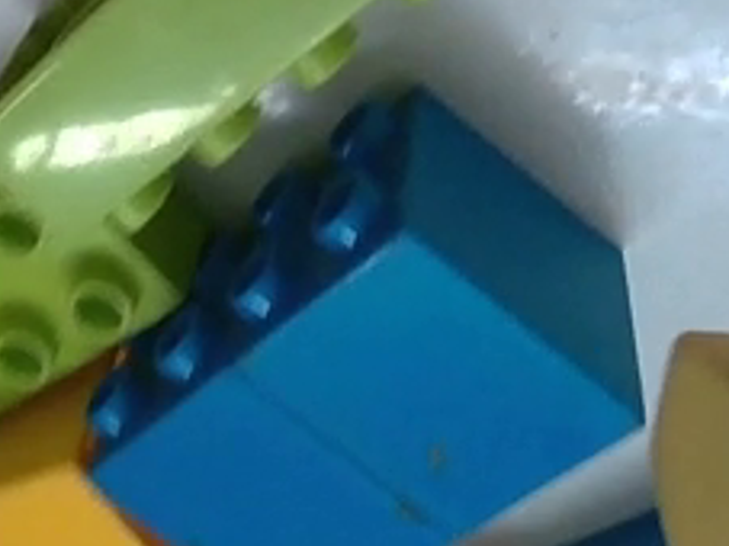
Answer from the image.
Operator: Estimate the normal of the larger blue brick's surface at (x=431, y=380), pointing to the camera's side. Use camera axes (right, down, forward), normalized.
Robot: [-0.11, 0.63, -0.77]
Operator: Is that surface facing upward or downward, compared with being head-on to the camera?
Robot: Downward
